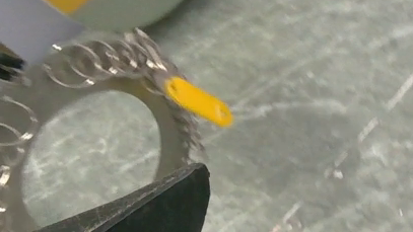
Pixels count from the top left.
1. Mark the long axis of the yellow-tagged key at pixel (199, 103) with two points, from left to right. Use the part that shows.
(163, 85) and (233, 120)
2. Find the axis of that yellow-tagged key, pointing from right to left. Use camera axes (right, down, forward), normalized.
x=-0.73, y=-0.38, z=-0.56
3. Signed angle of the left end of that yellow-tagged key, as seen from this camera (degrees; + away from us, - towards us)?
-33
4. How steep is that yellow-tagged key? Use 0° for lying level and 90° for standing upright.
72 degrees
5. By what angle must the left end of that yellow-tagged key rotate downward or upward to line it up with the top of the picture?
Turn it down by 27 degrees
